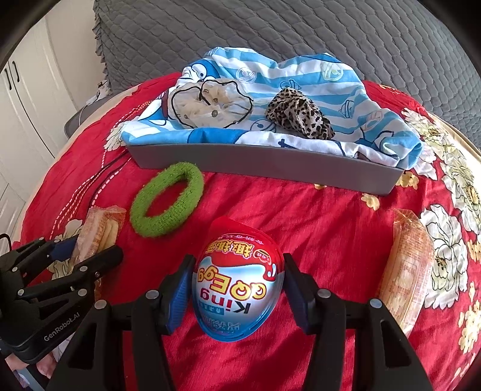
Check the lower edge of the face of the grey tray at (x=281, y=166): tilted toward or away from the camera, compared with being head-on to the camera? Away from the camera.
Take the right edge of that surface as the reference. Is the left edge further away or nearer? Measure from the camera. Further away.
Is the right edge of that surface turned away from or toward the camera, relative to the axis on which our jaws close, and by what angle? 15 deg toward the camera.
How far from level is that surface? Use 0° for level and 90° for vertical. 89 deg.
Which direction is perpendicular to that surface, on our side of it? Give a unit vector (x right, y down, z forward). (-0.25, 0.78, -0.57)
